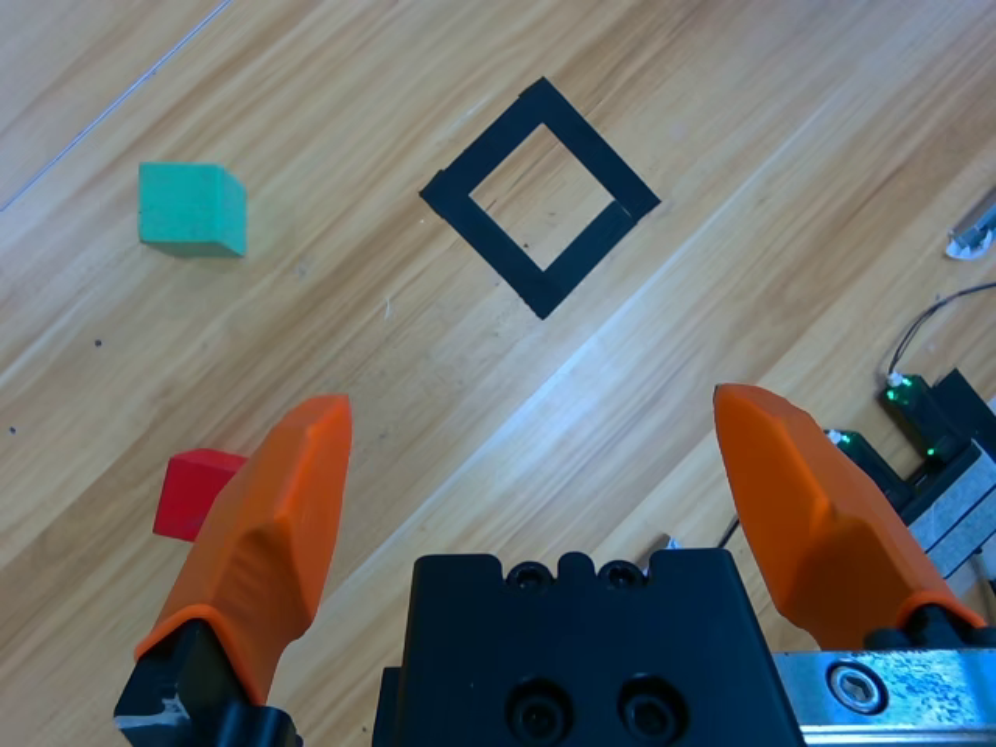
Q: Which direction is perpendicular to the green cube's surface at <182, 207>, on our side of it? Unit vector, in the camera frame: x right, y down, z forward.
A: (0.07, -0.01, -1.00)
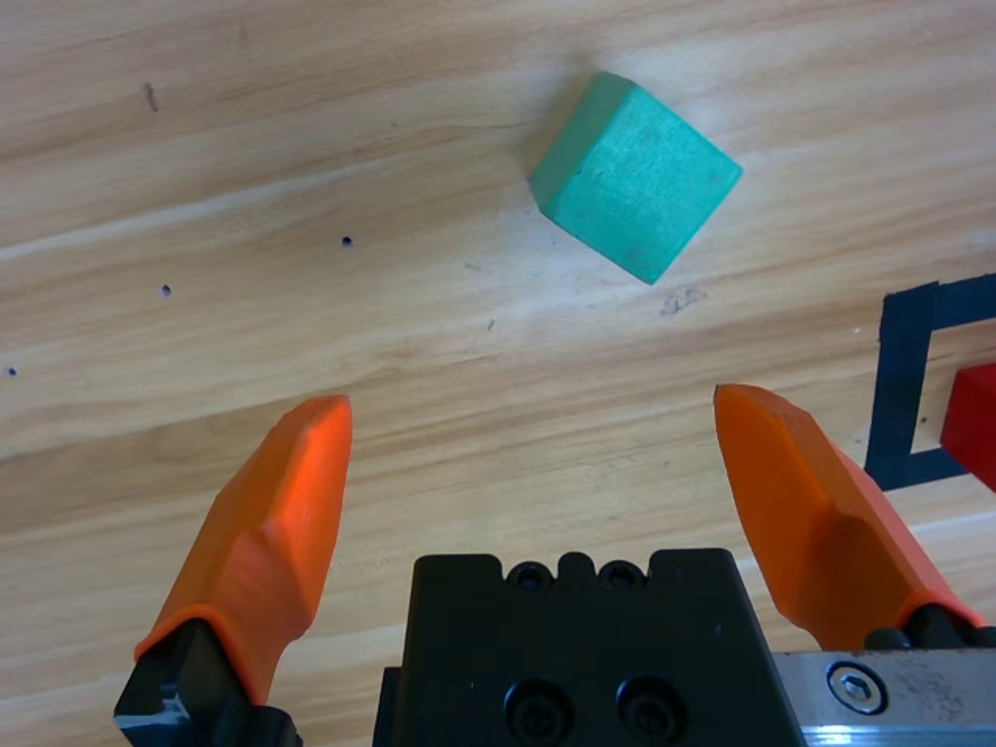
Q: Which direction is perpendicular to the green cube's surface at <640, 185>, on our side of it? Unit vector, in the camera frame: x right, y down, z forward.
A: (0.05, 0.49, -0.87)
